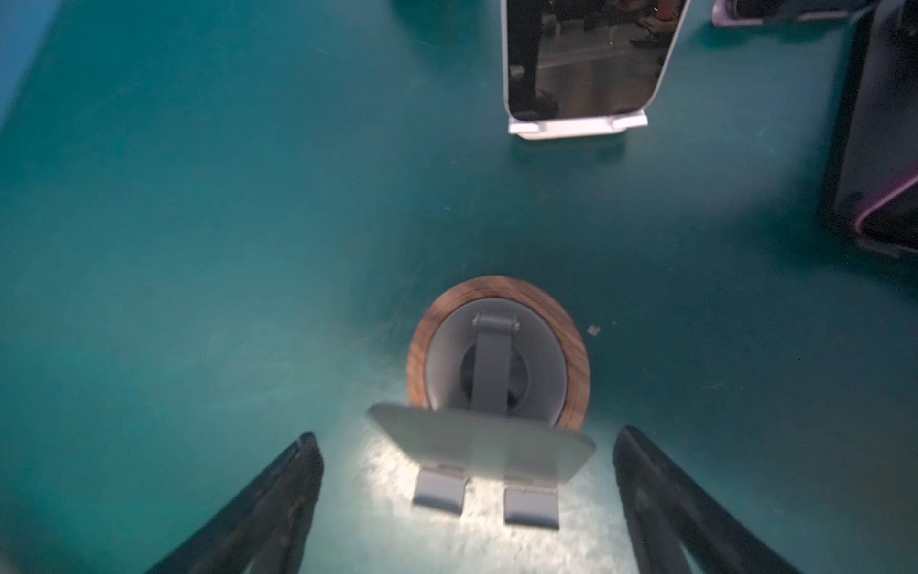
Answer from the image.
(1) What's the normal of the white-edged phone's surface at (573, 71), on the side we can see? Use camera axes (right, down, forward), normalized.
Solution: x=-0.05, y=0.88, z=-0.48
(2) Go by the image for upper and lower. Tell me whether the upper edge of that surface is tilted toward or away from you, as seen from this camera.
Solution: toward
